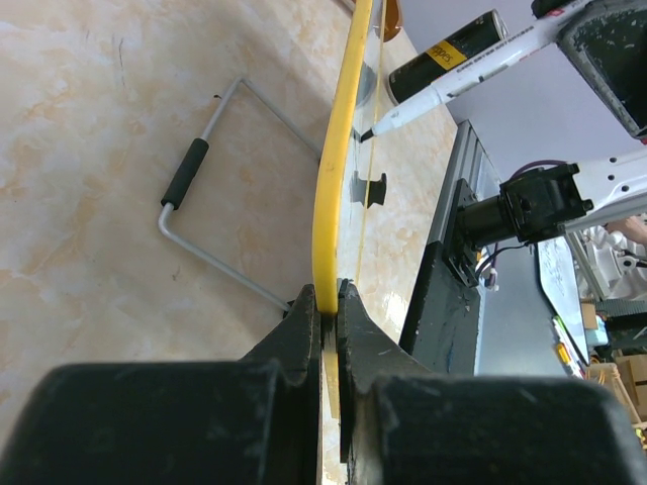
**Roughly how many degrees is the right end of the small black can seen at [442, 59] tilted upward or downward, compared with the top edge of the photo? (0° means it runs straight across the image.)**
up by 32°

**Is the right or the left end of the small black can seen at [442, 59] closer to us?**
right

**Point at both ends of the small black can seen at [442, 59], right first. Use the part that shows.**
[502, 20] and [388, 92]

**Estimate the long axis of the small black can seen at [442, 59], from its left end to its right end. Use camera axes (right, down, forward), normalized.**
[0.72, -0.28, -0.63]

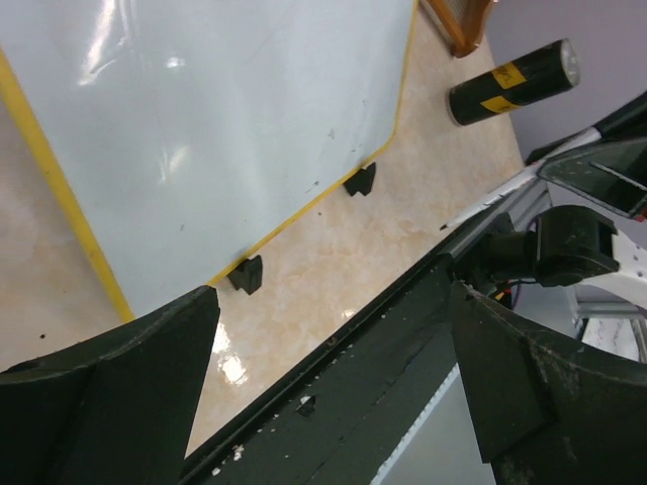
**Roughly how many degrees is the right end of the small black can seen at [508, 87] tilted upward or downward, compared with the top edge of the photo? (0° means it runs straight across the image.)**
up by 21°

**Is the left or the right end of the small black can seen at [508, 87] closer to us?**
right

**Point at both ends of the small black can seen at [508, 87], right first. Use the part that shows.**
[577, 60] and [449, 109]

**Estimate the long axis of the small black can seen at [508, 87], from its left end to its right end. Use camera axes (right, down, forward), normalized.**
[0.65, -0.09, -0.75]

